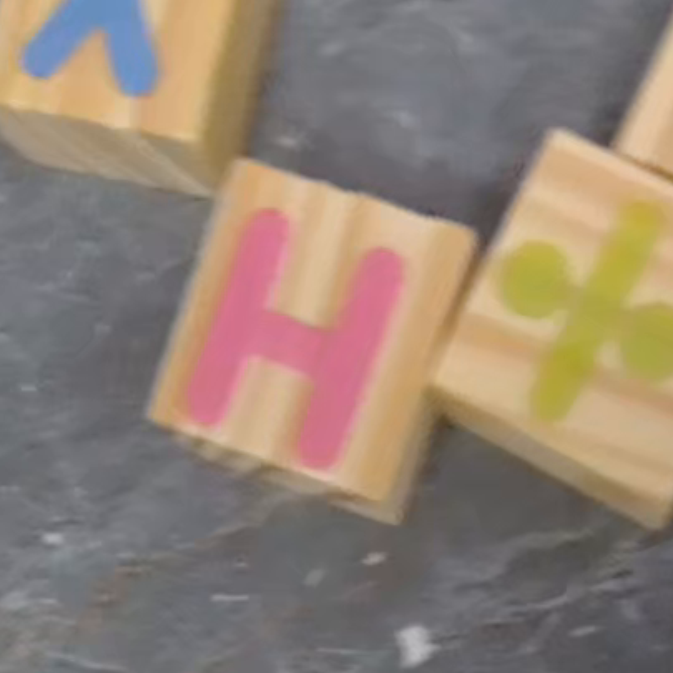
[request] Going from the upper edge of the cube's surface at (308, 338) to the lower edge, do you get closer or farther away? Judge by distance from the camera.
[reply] Closer.
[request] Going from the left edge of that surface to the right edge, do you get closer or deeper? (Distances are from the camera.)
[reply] Closer.
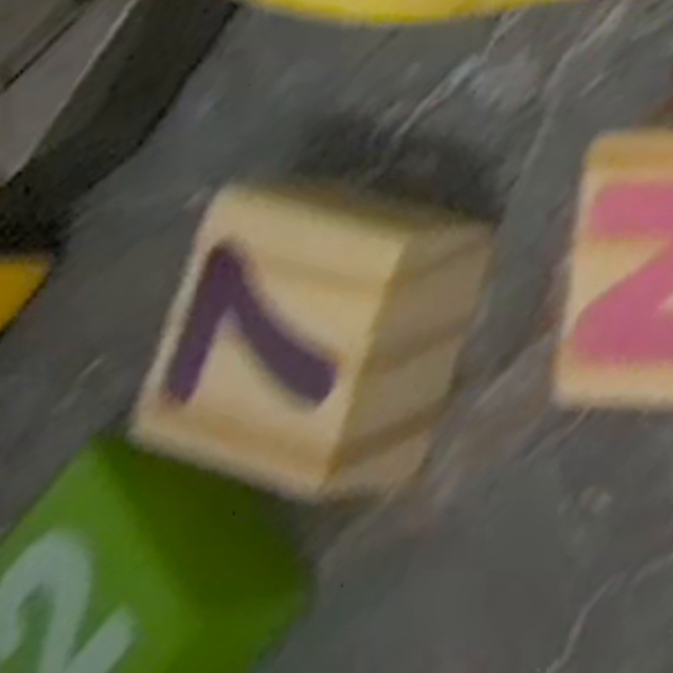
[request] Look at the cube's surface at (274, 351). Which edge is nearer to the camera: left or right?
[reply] Right.
